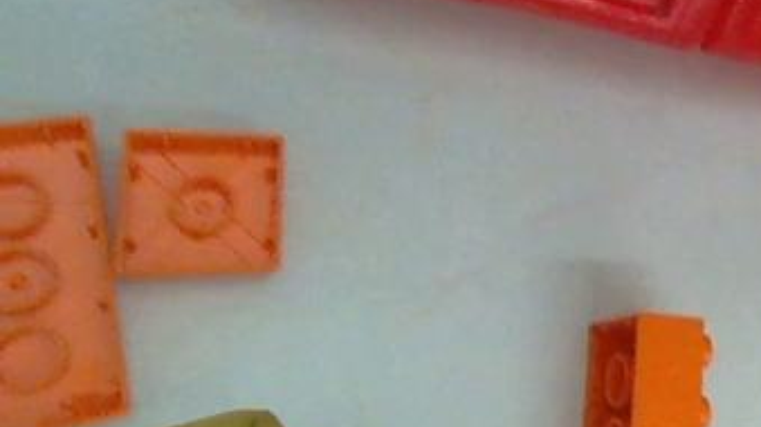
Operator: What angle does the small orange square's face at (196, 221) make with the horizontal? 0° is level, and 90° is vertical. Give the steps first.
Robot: Normal (right, down, forward): x=0.20, y=-0.12, z=-0.97
Up: x=0.18, y=-0.19, z=-0.96
Result: 4°
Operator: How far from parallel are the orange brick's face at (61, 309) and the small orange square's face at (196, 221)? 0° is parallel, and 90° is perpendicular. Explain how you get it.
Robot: Normal (right, down, forward): x=0.15, y=-0.18, z=-0.97
Other normal: x=0.20, y=-0.12, z=-0.97
Result: 4°
